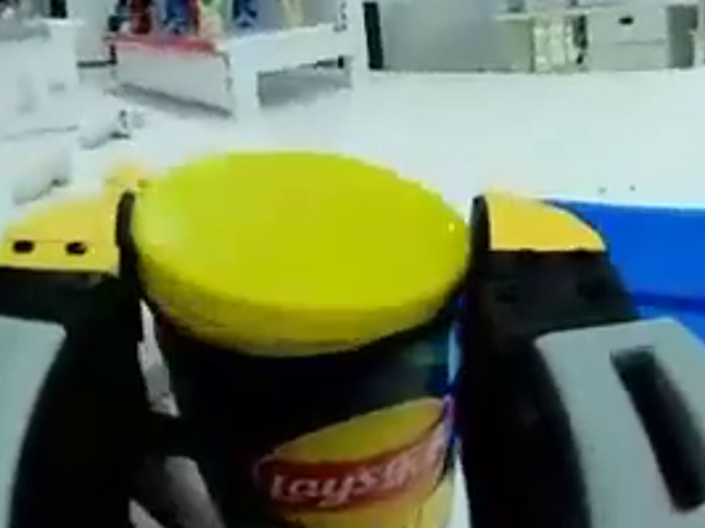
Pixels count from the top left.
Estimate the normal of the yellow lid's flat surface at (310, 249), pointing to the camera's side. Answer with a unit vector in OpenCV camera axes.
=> x=0.12, y=-0.75, z=-0.65
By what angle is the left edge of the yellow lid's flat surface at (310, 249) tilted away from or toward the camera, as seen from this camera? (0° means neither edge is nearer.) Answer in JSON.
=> {"direction": "toward", "degrees": 8}
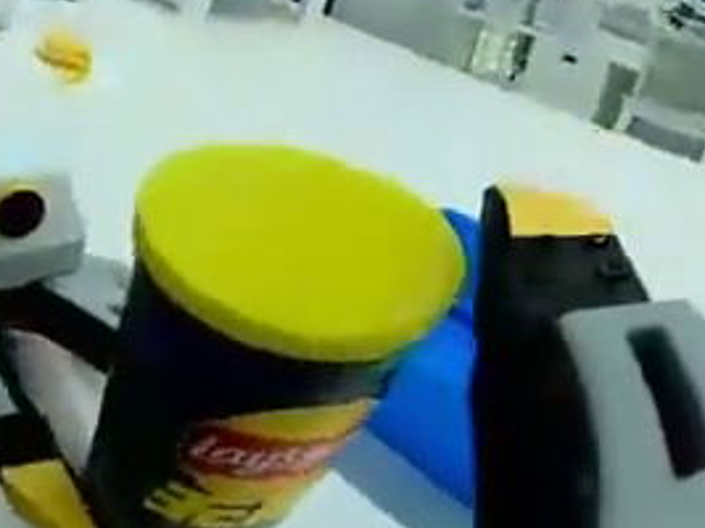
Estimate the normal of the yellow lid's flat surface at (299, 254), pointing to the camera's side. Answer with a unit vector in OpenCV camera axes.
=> x=0.32, y=-0.74, z=-0.60
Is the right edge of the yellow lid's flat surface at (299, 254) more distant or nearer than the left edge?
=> more distant
